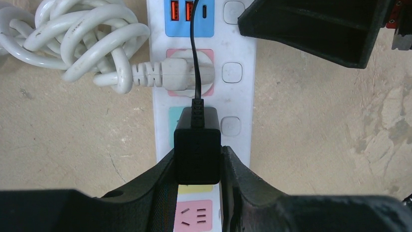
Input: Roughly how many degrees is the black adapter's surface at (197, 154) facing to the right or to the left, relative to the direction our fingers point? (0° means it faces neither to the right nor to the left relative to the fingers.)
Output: to the right by 6 degrees
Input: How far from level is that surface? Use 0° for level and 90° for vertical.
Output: 4 degrees
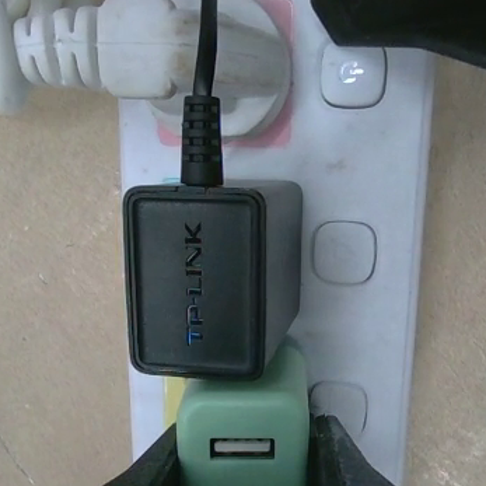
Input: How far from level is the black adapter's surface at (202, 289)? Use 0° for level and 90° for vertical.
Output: 4 degrees
